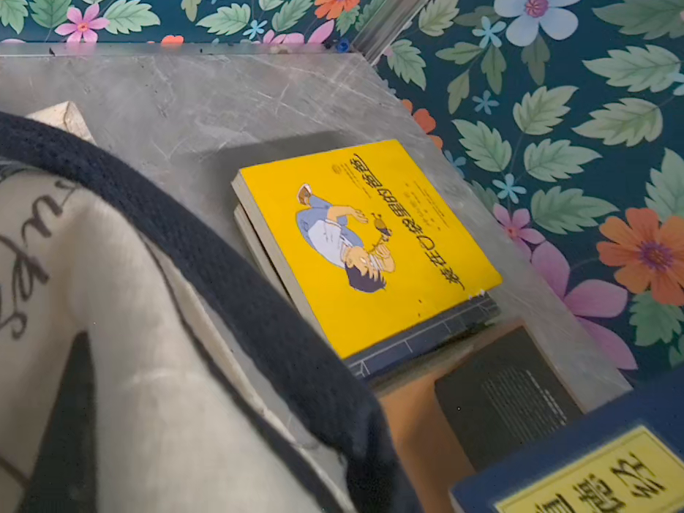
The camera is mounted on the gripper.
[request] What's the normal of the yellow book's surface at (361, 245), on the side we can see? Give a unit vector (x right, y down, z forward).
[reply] [0.58, -0.40, -0.71]
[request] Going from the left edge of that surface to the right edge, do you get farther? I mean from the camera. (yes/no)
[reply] yes
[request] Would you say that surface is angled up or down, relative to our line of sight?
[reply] up
